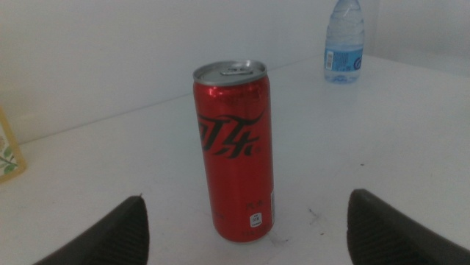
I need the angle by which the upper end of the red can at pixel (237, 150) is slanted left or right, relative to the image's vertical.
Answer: left by 6°
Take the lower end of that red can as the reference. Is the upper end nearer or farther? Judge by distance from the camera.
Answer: nearer
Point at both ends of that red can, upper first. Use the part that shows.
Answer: (227, 61) and (247, 241)
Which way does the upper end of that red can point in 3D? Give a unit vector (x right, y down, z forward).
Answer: x=-0.10, y=-0.87, z=-0.49
